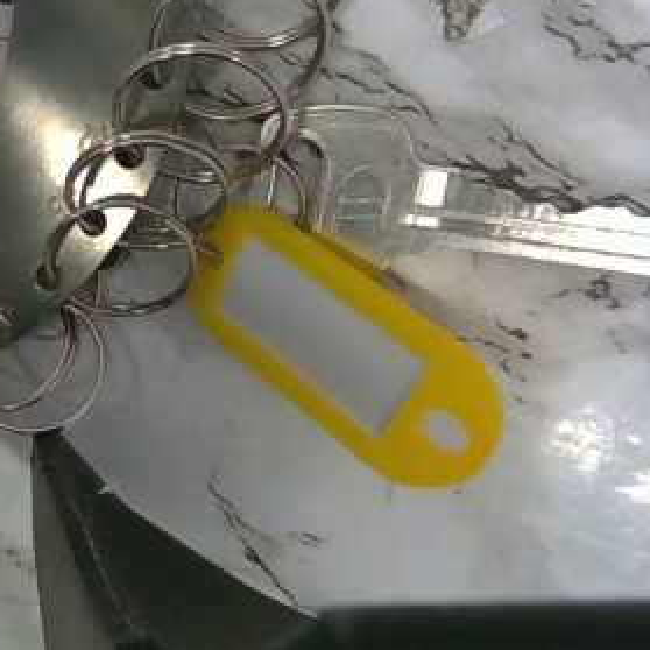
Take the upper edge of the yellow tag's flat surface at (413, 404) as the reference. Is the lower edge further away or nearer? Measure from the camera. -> further away
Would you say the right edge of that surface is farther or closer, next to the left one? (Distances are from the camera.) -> closer
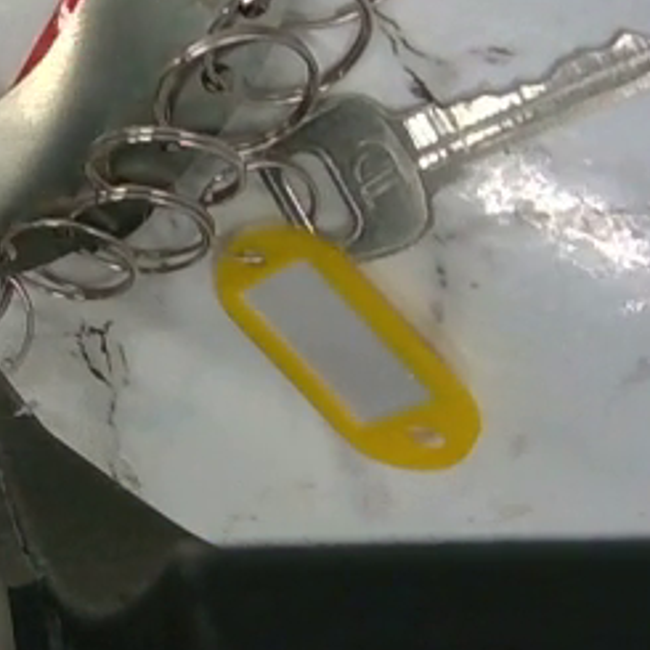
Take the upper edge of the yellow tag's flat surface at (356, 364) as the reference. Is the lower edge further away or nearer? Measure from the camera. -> further away
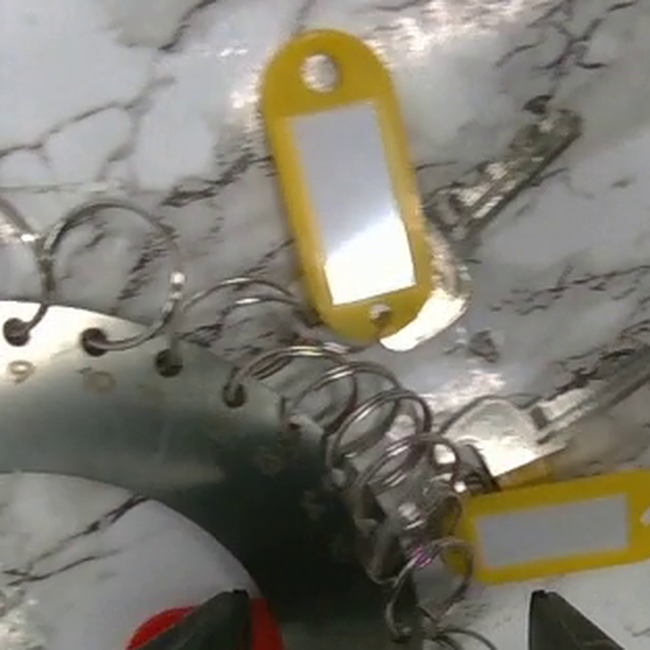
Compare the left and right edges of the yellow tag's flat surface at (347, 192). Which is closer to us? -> left
